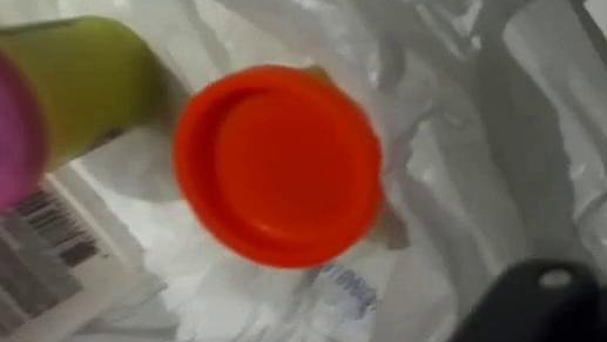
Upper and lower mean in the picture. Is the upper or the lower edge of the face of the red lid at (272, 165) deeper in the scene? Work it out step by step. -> Normal (right, down, forward): (-0.55, 0.32, -0.77)
Result: lower
